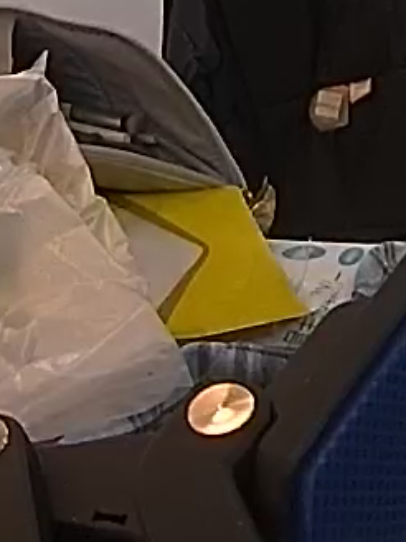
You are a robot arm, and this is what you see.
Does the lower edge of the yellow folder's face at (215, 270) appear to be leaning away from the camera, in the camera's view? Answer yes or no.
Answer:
No.
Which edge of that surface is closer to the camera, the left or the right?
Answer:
Right.
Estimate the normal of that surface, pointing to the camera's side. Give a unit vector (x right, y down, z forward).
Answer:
x=-0.10, y=-0.90, z=-0.42
